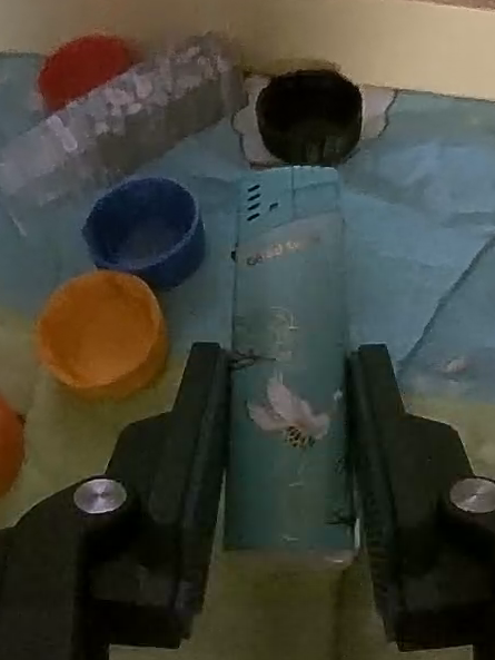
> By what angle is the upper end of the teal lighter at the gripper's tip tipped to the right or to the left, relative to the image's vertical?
0 degrees
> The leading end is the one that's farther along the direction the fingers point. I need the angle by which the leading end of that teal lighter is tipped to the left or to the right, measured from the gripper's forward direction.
0 degrees
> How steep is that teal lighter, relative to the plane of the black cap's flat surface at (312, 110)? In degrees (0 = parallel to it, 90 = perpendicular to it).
12 degrees
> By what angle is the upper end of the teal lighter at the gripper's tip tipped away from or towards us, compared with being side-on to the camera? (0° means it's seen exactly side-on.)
32 degrees away
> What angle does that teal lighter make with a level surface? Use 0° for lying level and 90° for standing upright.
3 degrees
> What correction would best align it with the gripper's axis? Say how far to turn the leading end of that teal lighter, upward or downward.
turn it 32 degrees down
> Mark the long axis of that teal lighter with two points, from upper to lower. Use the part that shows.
(290, 165) and (289, 557)
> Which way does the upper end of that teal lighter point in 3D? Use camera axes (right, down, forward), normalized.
(0.04, -0.85, 0.52)
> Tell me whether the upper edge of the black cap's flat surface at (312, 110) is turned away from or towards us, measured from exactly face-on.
away
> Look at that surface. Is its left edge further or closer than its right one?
further
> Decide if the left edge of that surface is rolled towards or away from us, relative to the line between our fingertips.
away
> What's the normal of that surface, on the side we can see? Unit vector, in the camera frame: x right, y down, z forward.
(-0.20, -0.33, -0.92)
